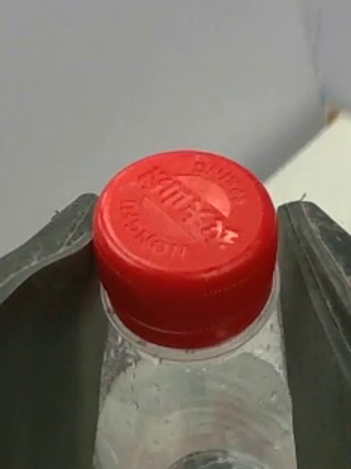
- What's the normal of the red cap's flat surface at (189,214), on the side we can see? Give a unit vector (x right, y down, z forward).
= x=-0.06, y=-0.58, z=-0.81
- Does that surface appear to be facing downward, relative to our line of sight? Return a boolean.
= false
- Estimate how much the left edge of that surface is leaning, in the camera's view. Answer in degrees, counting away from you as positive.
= 3
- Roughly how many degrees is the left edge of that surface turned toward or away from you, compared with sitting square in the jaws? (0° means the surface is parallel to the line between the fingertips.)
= away from me by 2 degrees
